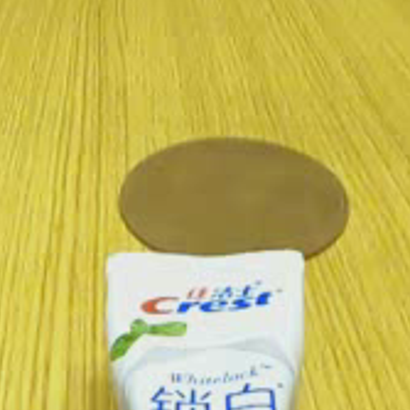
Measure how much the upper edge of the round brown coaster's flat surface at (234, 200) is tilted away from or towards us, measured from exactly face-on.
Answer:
Away by 52 deg
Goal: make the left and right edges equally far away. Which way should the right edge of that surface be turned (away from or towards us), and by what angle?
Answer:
Turn it towards us by 3 deg
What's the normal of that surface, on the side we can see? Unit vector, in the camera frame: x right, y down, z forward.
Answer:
(0.01, -0.78, -0.62)
